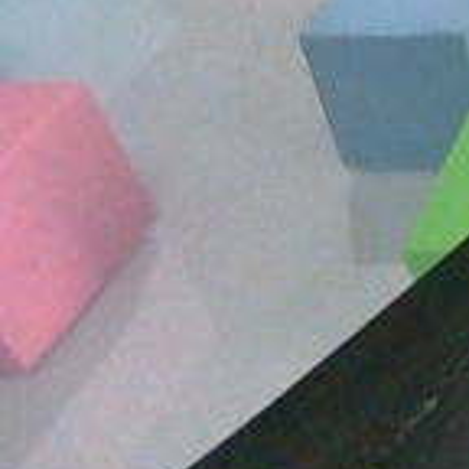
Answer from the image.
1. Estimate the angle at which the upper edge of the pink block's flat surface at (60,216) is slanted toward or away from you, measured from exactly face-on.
Toward by 7°.
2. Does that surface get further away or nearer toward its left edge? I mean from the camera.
Nearer.
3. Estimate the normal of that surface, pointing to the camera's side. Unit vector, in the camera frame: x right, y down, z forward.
[0.85, 0.06, -0.52]
